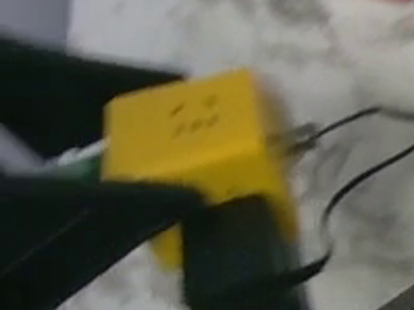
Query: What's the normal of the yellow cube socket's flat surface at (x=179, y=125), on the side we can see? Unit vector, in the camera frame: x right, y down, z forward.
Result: x=-0.35, y=-0.71, z=-0.61
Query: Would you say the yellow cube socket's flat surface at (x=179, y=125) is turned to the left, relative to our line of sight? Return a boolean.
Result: True
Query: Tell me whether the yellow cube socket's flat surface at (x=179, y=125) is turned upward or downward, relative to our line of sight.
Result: Upward.
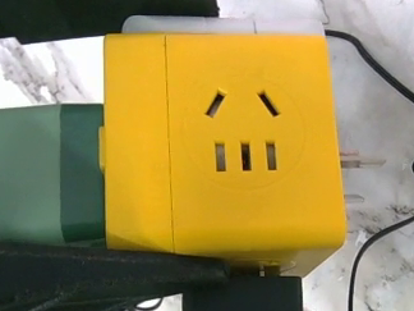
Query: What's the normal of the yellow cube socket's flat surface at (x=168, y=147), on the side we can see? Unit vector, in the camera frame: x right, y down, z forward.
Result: x=-0.01, y=-0.38, z=-0.92
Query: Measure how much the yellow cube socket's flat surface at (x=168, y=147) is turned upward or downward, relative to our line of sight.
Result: Upward by 23 degrees.
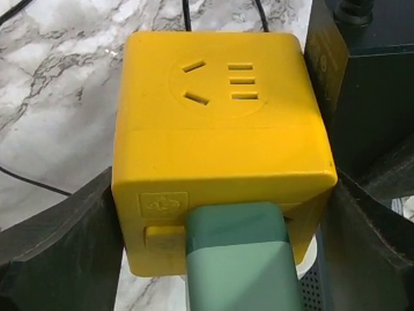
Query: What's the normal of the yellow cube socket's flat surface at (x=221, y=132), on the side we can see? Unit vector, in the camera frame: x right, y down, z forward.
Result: x=0.03, y=-0.57, z=-0.82
